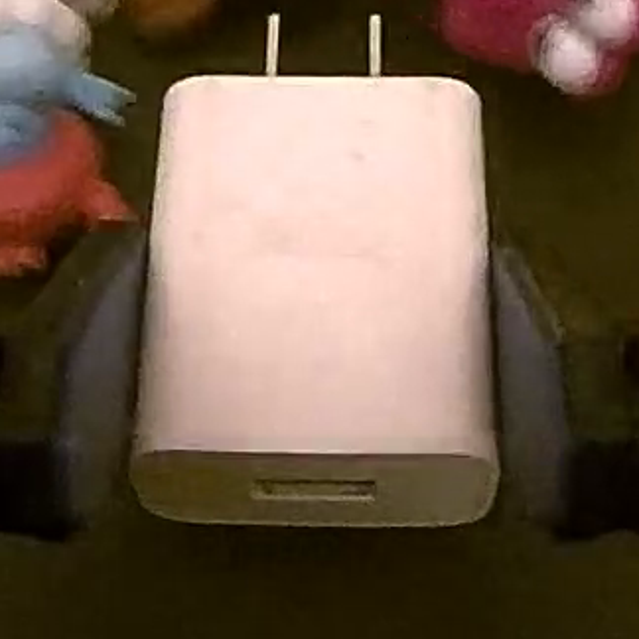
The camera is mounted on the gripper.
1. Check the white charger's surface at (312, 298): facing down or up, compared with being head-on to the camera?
Up
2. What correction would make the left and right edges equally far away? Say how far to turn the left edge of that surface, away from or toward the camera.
Turn it toward the camera by 1 degree
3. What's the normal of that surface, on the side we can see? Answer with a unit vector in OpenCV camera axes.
[0.00, -0.41, -0.91]
